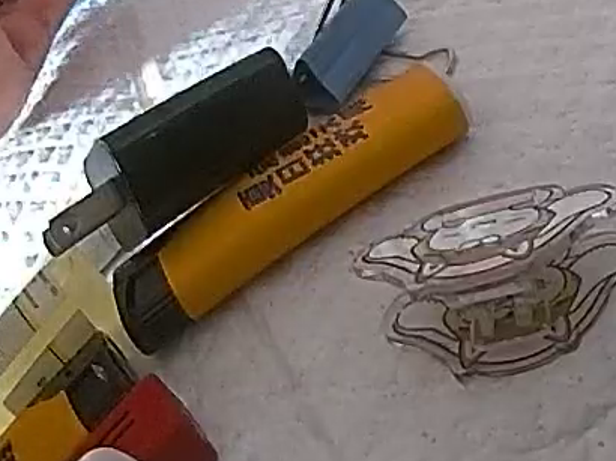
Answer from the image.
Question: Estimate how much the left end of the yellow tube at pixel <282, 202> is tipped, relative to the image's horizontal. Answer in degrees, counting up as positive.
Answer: -36

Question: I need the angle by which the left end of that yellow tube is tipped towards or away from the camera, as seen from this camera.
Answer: Towards by 4°

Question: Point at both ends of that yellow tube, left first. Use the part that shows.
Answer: <122, 326> and <452, 89>

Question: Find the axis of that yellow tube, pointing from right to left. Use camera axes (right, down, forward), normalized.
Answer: [-0.83, 0.55, -0.07]

